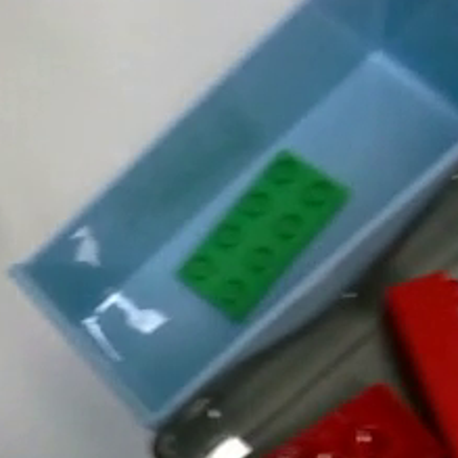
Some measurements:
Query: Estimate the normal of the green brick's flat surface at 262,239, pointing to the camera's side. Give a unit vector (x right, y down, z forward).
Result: (-0.15, -0.39, -0.91)
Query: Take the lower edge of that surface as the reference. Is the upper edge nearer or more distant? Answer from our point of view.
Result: More distant
